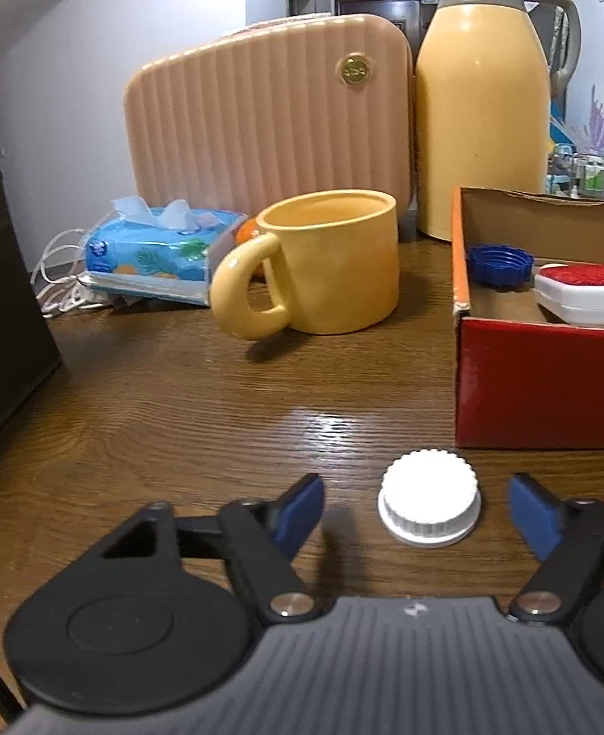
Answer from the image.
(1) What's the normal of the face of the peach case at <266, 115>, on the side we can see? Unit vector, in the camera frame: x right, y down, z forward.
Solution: x=-0.21, y=0.59, z=-0.78
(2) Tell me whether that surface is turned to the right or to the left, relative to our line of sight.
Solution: to the left
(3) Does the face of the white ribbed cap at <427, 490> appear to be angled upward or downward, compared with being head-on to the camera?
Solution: upward
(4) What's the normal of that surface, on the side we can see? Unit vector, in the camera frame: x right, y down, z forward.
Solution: x=-0.18, y=-0.78, z=-0.60
